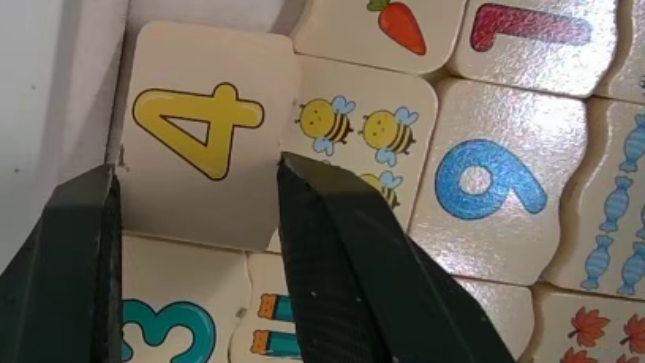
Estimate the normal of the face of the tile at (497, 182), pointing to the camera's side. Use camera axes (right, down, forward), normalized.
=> (0.29, 0.27, -0.92)
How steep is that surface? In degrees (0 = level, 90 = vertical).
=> 2°
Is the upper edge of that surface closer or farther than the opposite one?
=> closer
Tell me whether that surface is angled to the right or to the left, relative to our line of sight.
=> right
